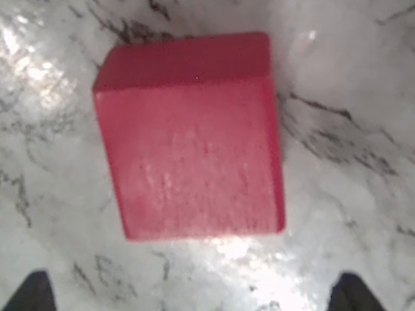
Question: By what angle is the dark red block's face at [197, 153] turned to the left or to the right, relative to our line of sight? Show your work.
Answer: Normal (right, down, forward): [-0.06, 0.58, -0.81]
Result: To the left by 5 degrees.

